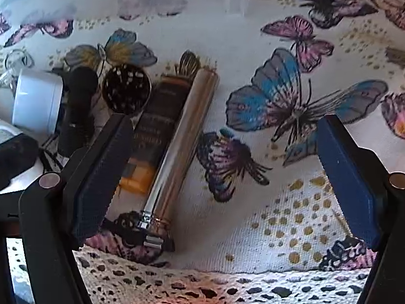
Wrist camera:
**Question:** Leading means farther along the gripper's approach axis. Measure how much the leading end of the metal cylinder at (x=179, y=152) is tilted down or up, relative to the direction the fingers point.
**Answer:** 26 degrees up

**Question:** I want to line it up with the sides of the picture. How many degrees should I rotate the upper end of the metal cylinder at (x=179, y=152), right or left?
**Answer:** Turn it 21 degrees left

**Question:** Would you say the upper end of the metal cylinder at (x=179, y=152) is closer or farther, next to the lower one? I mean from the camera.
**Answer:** Farther

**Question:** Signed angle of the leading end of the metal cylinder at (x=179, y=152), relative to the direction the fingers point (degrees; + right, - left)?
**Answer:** 15

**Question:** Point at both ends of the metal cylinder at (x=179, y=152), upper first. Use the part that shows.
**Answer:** (x=210, y=70) and (x=149, y=233)

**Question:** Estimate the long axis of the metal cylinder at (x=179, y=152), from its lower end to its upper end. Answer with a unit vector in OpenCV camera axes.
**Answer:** x=0.28, y=-0.85, z=0.45

